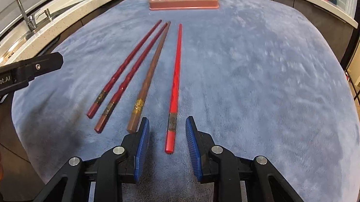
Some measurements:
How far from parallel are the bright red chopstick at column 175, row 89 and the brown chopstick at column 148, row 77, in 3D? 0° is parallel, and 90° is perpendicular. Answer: 4°
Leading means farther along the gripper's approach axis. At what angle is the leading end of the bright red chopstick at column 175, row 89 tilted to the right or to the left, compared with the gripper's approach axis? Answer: 7° right
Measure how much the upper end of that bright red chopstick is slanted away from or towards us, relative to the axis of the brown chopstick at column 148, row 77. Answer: 0°
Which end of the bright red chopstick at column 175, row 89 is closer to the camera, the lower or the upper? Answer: Lower
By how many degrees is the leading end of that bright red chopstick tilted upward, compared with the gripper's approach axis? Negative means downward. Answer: 34
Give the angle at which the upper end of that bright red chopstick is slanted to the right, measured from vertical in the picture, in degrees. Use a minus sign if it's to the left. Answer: 5
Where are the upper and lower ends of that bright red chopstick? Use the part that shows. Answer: column 180, row 23 and column 169, row 153
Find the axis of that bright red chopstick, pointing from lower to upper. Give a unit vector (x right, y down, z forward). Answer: x=0.05, y=-0.81, z=0.58
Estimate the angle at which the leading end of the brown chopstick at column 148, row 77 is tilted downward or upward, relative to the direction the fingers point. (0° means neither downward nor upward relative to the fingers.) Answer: 34° up
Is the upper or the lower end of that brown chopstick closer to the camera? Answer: Lower
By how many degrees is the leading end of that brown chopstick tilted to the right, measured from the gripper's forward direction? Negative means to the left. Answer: 11
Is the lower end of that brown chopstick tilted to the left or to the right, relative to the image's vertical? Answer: Left
